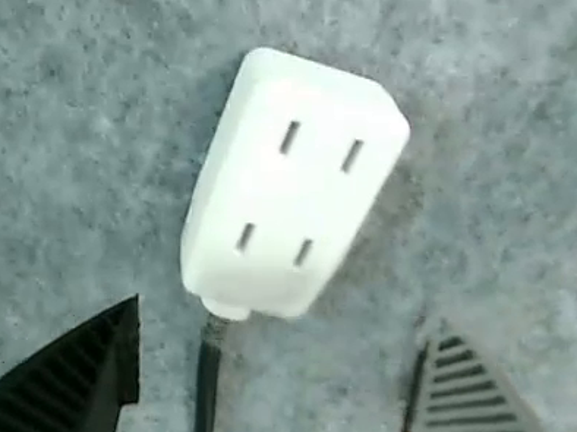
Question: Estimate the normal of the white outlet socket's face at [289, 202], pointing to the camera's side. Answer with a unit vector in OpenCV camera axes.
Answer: [0.13, 0.52, -0.84]

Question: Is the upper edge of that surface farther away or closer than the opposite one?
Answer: Closer.

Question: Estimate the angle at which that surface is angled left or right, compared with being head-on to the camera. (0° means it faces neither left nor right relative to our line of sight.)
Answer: 9° right.

